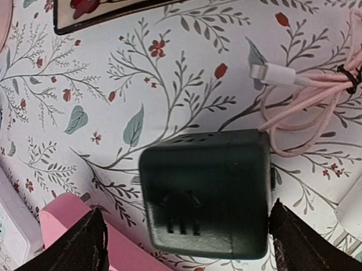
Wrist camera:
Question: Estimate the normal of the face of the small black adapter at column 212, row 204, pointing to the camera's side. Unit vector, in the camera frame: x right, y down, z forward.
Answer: x=-0.38, y=0.15, z=-0.91

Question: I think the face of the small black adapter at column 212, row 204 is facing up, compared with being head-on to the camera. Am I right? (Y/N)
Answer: N

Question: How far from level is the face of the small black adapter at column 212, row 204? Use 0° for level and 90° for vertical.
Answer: 0 degrees

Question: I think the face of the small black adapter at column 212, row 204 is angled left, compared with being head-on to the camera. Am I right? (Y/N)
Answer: Y

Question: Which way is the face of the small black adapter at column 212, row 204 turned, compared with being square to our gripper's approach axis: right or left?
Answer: left

